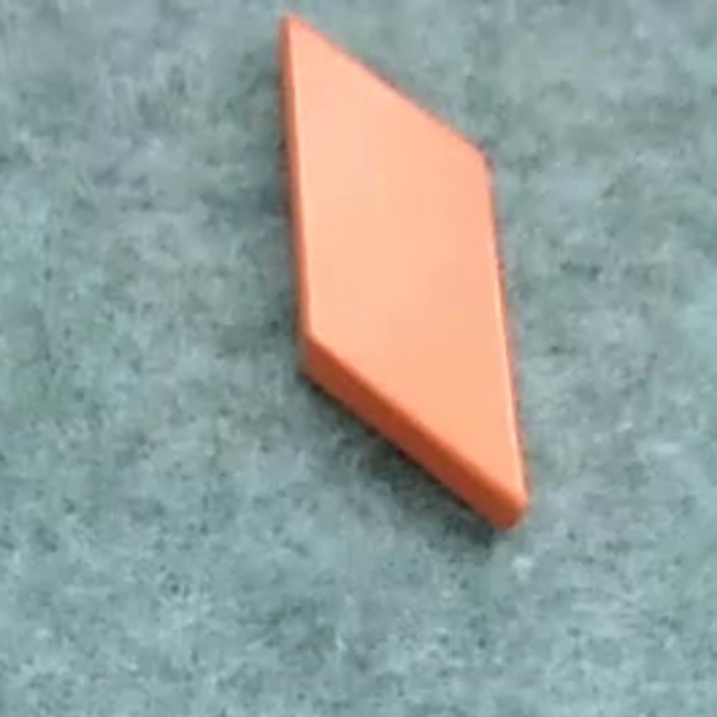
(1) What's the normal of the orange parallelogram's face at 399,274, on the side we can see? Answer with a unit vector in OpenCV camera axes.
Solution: (0.09, -0.47, -0.88)
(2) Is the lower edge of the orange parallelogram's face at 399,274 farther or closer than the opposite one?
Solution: closer
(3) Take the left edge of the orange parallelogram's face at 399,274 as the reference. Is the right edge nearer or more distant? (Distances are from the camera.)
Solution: more distant
